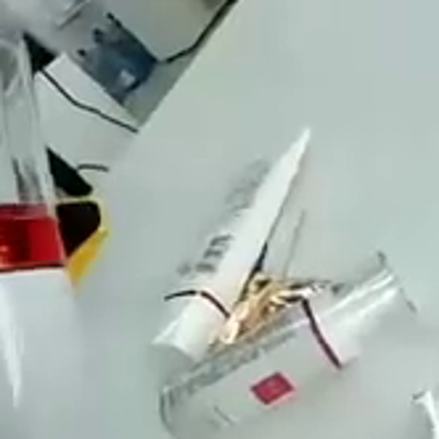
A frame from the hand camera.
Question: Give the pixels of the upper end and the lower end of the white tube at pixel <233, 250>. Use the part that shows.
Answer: <301, 126> and <158, 369>

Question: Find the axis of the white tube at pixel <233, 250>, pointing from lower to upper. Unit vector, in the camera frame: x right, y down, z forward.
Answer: x=0.44, y=-0.68, z=0.59

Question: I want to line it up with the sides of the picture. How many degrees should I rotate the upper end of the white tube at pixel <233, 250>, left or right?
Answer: turn it 30° left

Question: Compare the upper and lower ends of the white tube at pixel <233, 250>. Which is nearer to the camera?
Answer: the lower end

